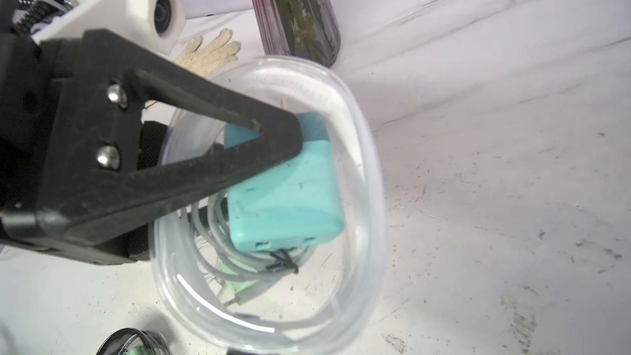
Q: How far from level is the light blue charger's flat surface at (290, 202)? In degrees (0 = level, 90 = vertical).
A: 25°.
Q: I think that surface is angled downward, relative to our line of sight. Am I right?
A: No.
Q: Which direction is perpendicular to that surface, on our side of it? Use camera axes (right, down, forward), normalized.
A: (0.18, -0.30, -0.94)
